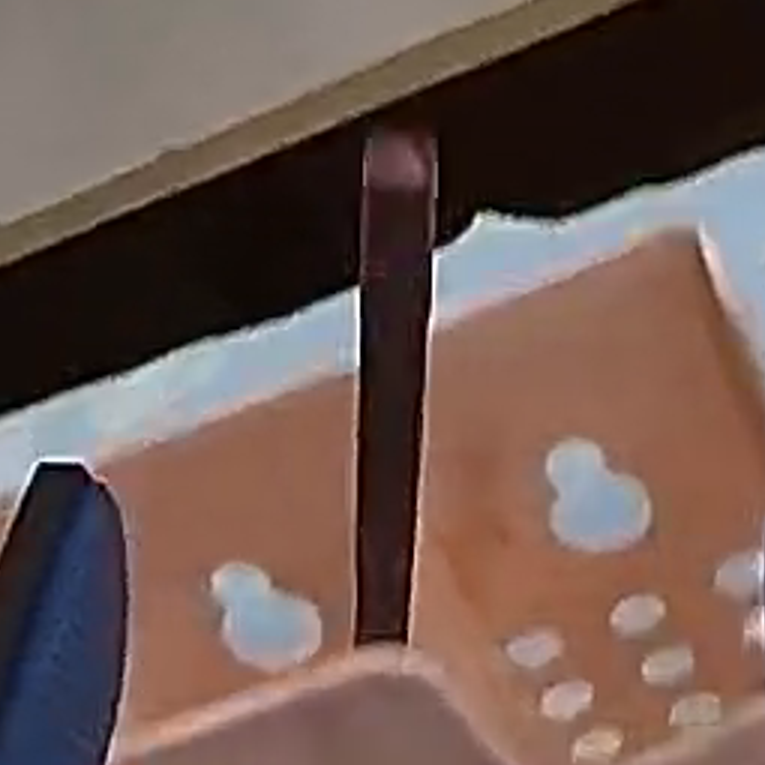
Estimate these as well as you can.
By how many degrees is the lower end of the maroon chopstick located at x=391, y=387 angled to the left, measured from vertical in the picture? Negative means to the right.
2
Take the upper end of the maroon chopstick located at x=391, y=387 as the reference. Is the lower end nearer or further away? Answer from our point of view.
Further away.
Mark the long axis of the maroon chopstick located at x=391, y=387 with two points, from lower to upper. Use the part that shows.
x=381, y=647 and x=401, y=126
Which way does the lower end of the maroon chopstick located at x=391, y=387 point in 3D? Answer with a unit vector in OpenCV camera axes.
x=-0.02, y=0.70, z=0.71
